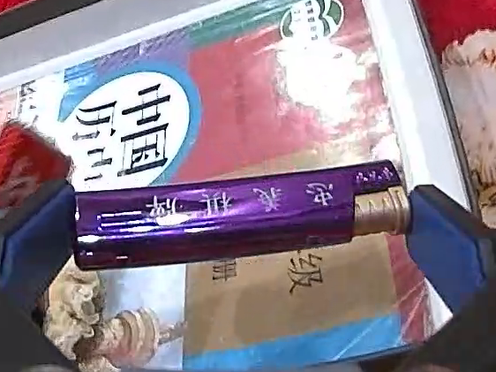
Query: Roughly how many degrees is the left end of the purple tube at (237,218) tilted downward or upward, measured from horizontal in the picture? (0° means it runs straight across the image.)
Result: 9° downward
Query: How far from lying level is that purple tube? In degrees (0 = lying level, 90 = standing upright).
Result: 25°
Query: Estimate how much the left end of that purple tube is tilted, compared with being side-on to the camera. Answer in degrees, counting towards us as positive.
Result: 9
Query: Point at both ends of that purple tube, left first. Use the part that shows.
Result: (72,240) and (401,188)
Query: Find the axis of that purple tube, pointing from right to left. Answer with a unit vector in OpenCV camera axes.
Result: x=-0.97, y=0.15, z=-0.17
